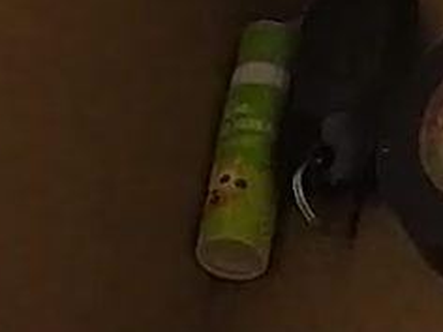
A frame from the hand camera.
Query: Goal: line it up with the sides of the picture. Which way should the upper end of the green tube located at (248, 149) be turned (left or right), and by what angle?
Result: Turn it 9 degrees left.
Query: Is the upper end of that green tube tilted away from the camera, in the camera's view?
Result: Yes.
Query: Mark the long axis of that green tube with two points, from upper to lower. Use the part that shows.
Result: (268, 18) and (226, 279)
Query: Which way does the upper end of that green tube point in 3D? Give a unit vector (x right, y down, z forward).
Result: (0.15, -0.81, 0.57)
